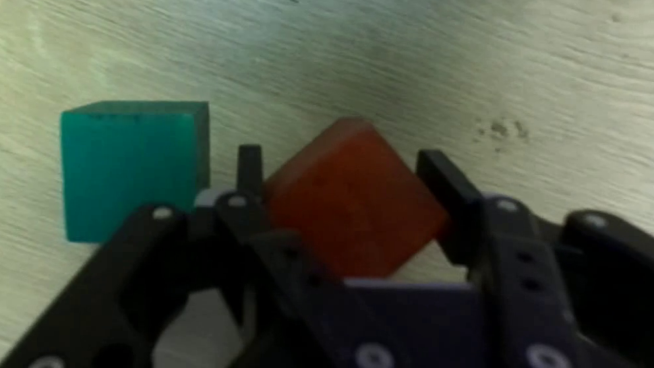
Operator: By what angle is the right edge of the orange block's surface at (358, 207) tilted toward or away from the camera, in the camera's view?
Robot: 13 deg away
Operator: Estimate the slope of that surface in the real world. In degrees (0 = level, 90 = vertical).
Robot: 20 deg
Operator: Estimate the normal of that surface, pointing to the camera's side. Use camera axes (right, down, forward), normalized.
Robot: [0.16, -0.13, -0.98]
